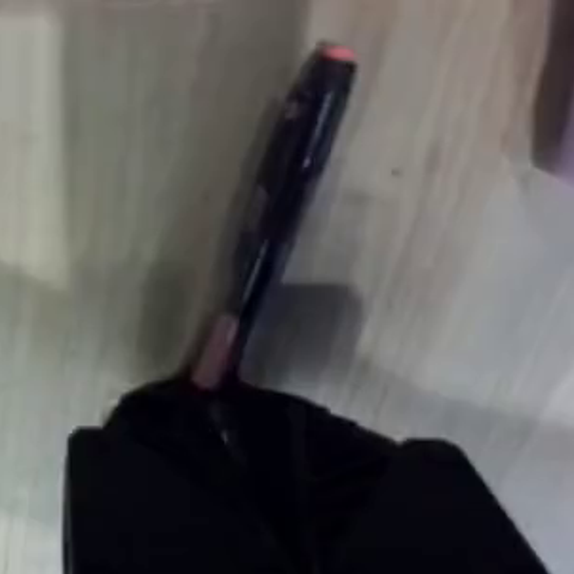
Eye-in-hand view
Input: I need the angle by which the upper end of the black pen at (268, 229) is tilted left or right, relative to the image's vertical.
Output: 21 degrees right
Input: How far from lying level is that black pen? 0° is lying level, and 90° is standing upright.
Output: 2 degrees
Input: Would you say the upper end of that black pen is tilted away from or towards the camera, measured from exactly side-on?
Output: Towards
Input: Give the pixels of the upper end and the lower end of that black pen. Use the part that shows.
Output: (338, 46) and (207, 390)
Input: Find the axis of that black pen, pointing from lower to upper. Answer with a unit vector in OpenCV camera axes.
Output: [0.34, -0.91, -0.24]
